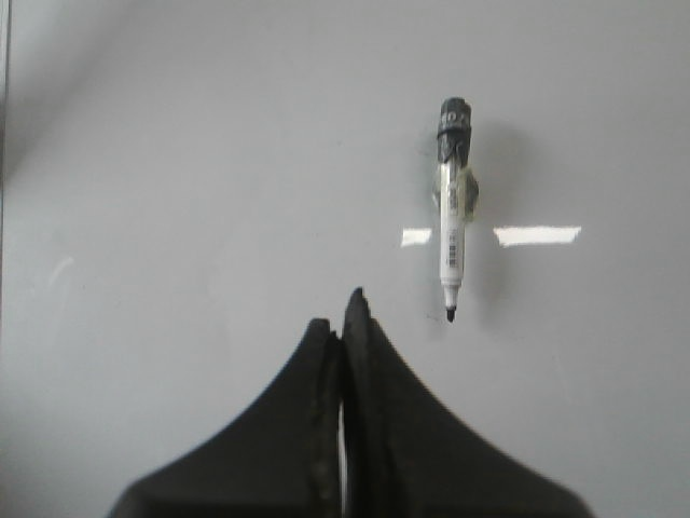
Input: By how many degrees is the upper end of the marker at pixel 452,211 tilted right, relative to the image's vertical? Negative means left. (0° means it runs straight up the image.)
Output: 1
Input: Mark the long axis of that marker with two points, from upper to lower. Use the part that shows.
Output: 455,98 and 450,321
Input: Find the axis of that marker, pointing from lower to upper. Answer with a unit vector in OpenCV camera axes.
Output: x=0.01, y=-1.00, z=-0.09
